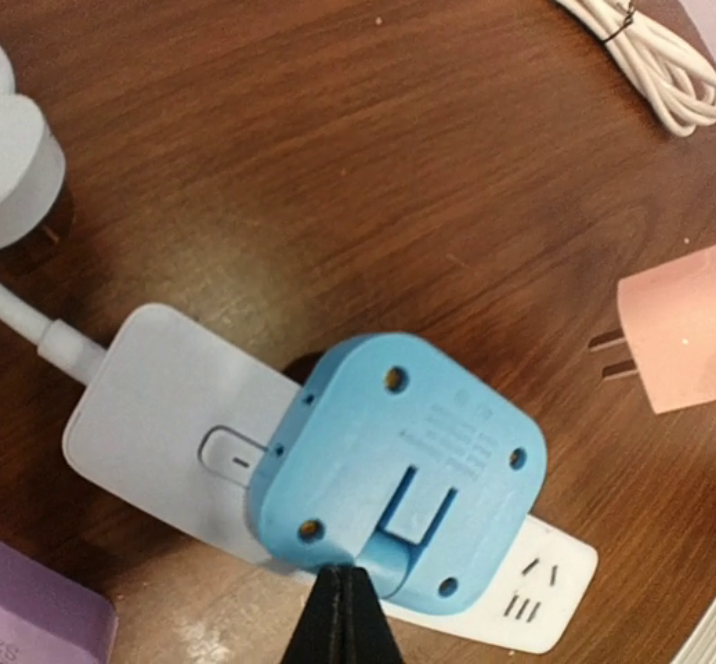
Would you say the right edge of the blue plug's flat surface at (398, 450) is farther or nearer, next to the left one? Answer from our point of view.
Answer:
Farther.
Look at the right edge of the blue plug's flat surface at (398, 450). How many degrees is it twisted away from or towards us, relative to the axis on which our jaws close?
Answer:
20 deg away.
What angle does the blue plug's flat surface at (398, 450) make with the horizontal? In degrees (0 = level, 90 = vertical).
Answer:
1 deg.
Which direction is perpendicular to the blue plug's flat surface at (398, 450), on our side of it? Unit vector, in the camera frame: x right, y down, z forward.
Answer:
(0.37, -0.05, -0.93)
